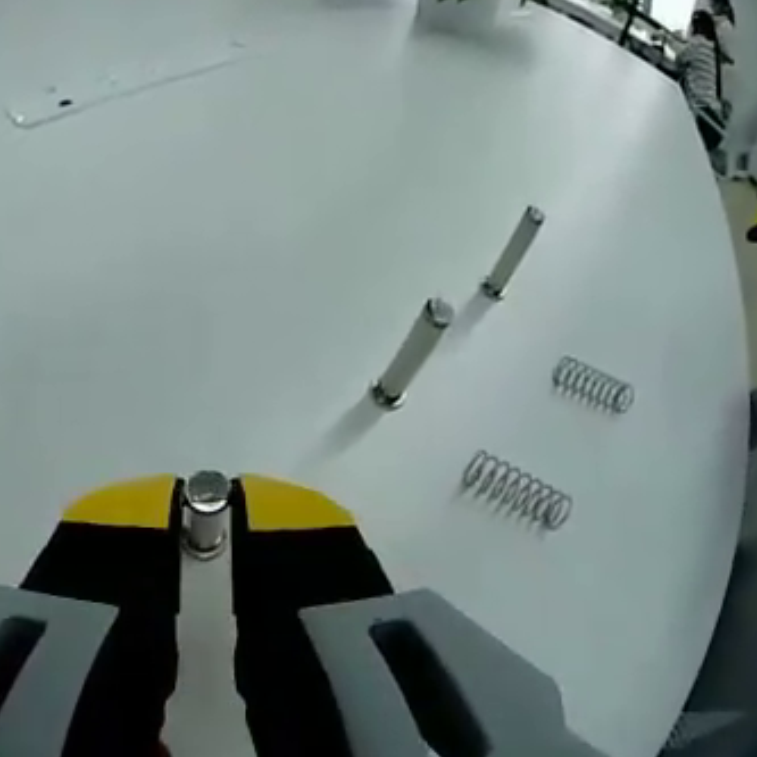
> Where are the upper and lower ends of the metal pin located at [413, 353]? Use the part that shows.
[445, 301] and [379, 404]
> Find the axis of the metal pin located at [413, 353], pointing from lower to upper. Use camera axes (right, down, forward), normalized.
x=0.32, y=-0.53, z=-0.79
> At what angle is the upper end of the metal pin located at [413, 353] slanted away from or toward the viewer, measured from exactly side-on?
48° toward the viewer
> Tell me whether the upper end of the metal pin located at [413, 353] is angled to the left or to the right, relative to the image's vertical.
to the right
